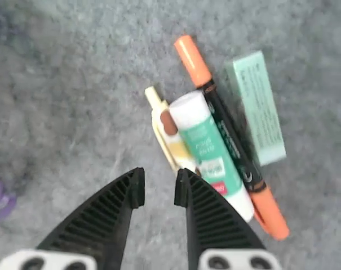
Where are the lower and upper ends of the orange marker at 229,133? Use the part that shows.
282,239 and 181,36
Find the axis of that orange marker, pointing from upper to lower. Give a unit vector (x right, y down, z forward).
x=0.46, y=0.87, z=0.16
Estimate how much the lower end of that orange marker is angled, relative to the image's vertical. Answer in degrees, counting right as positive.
26
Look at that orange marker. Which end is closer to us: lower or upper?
upper
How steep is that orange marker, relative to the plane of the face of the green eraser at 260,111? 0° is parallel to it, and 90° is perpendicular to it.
5°
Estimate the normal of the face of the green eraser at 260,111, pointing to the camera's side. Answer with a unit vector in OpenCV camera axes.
x=0.11, y=0.22, z=-0.97
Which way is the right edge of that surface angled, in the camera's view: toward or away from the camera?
away
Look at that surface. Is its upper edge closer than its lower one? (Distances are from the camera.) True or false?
true
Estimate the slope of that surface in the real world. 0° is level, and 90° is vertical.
4°
